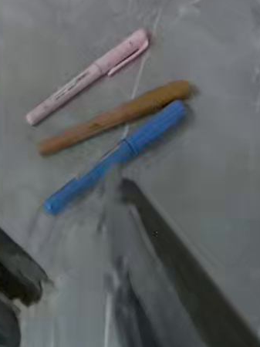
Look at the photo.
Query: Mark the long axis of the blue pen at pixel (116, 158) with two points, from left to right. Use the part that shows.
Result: (46, 211) and (186, 105)
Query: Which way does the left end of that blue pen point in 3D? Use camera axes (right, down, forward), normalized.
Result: (-0.80, 0.57, -0.19)
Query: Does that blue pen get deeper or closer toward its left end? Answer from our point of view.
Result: closer
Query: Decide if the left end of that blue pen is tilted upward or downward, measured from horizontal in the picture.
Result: downward
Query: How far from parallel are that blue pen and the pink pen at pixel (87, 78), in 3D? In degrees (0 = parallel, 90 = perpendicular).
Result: 2 degrees
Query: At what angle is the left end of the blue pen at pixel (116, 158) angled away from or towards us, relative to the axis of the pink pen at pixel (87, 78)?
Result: away from us by 2 degrees
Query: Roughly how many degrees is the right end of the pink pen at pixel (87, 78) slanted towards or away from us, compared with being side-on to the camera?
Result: away from us by 15 degrees
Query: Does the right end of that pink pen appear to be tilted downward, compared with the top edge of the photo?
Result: no
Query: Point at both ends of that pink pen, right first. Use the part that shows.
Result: (149, 36) and (26, 121)
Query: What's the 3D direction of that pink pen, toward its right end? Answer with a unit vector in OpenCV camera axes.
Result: (0.80, -0.56, 0.22)
